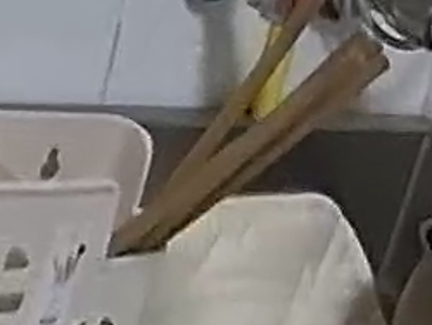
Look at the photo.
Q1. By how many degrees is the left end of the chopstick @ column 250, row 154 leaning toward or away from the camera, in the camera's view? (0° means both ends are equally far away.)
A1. away by 10°

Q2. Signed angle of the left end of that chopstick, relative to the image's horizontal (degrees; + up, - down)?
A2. -39

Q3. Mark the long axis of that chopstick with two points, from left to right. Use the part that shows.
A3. column 116, row 258 and column 379, row 46

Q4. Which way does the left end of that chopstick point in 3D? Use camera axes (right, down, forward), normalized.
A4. [-0.78, 0.59, 0.21]

